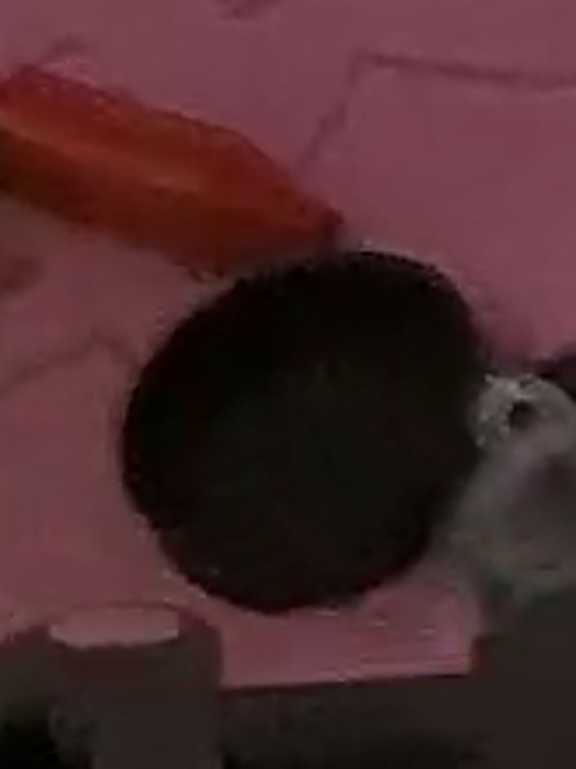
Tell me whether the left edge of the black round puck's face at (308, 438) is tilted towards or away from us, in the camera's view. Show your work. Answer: Normal (right, down, forward): (-0.41, -0.57, -0.71)
Result: Away from us
